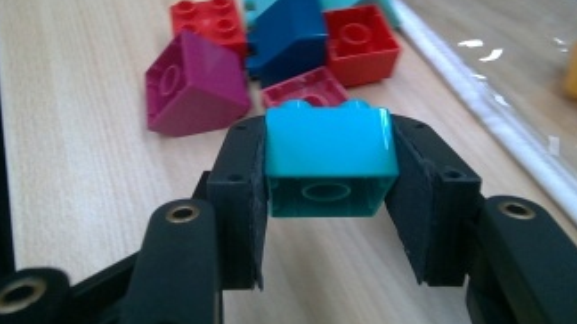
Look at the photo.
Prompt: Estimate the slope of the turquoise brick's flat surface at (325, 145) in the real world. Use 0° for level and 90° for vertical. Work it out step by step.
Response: Normal (right, down, forward): [-0.05, -0.42, -0.91]
Up: [0.03, -0.48, -0.88]
Result: 6°

